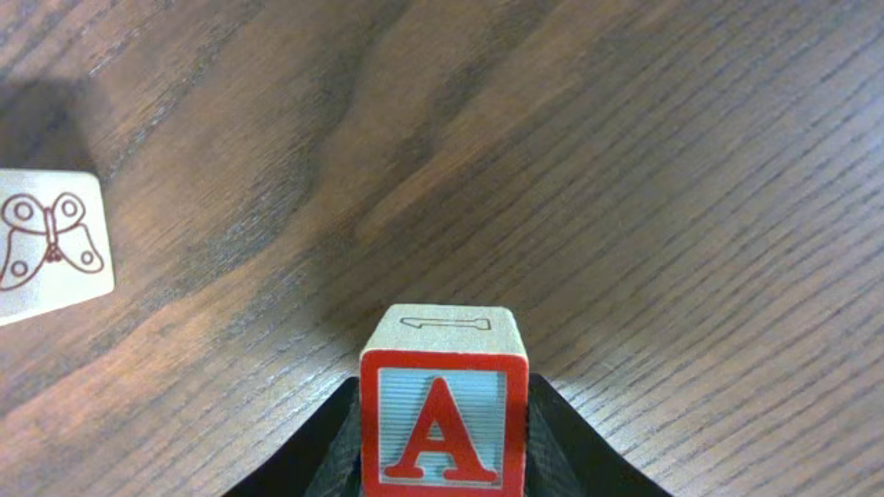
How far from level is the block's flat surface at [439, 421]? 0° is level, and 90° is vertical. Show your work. Normal (right, down, forward): x=-0.04, y=0.10, z=-0.99
Up: x=-0.06, y=0.14, z=-0.99
Result: 2°
